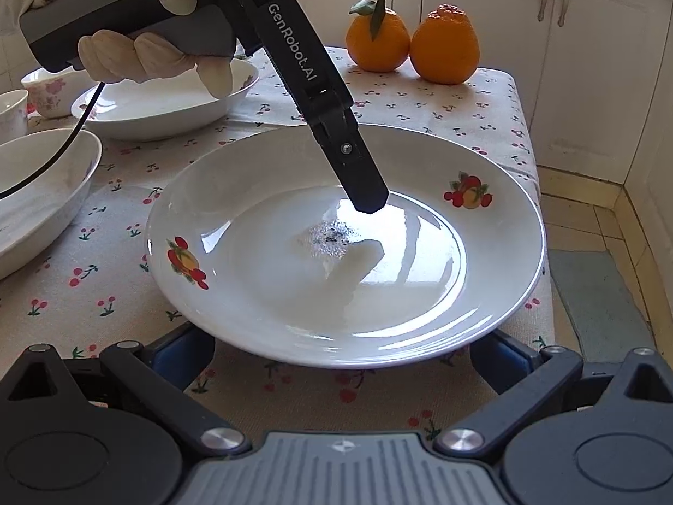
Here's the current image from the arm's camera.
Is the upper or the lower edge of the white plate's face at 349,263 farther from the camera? the upper edge
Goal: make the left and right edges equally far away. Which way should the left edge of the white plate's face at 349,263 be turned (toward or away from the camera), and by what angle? turn it 1 degree away from the camera
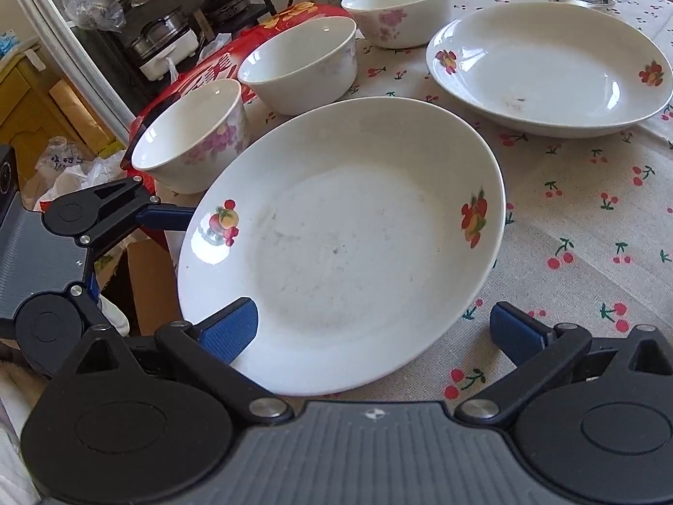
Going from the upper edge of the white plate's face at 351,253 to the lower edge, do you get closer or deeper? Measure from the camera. closer
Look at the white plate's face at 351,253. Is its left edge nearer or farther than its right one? farther
